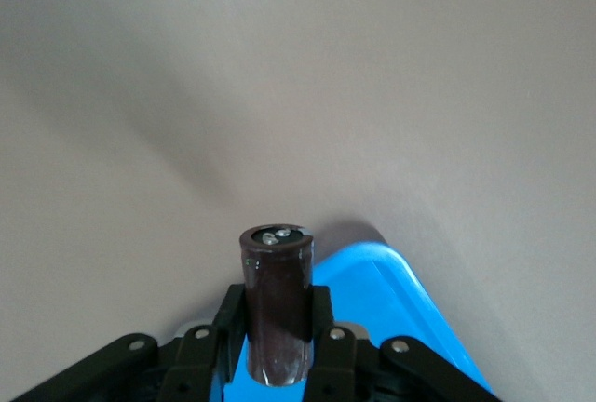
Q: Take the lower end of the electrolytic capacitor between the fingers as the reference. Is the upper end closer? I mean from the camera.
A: Yes
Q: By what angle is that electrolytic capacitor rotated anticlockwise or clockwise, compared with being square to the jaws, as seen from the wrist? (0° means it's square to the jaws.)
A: Clockwise by 2°
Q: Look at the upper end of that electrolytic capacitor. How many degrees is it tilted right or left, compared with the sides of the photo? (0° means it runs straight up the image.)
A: 0°
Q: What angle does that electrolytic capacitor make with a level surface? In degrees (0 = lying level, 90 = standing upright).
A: 3°
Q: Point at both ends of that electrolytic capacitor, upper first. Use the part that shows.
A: (277, 224) and (277, 387)
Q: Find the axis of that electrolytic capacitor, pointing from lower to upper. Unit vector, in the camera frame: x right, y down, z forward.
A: (0.01, -0.97, -0.24)
